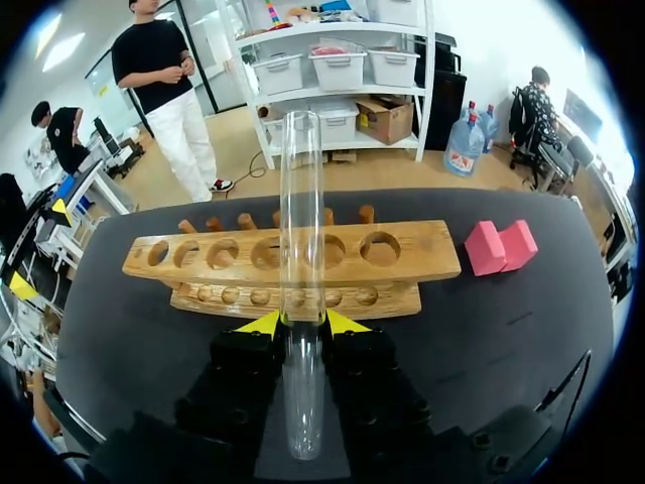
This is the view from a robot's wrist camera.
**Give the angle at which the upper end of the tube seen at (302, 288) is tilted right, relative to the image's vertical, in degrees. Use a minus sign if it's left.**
-2

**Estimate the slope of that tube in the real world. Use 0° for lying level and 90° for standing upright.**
25°

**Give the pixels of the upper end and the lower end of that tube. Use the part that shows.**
(298, 111) and (310, 460)

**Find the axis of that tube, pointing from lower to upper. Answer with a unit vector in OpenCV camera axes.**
x=-0.04, y=-0.99, z=0.15

